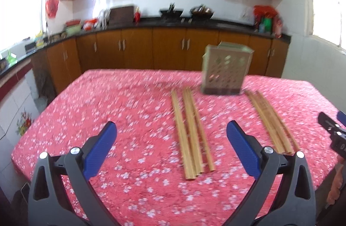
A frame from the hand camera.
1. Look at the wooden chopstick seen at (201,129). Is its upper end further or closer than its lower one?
further
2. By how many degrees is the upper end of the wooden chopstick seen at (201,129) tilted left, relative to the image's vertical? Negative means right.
17
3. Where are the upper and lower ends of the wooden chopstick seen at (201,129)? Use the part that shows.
(188,87) and (213,170)
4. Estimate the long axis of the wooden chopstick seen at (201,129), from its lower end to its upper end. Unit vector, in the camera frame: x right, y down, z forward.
x=-0.06, y=-0.64, z=0.76
